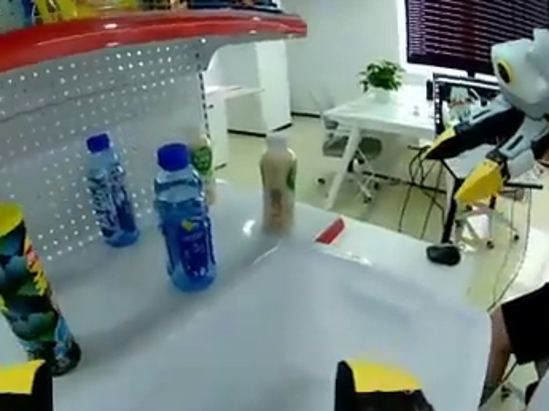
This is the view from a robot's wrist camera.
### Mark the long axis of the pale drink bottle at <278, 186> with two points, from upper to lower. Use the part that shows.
<278, 136> and <277, 236>

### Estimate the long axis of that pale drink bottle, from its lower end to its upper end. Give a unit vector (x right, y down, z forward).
(0.01, -0.90, -0.43)

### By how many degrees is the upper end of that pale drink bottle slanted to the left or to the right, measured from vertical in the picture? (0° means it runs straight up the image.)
0°

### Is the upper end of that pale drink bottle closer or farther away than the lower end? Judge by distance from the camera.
closer

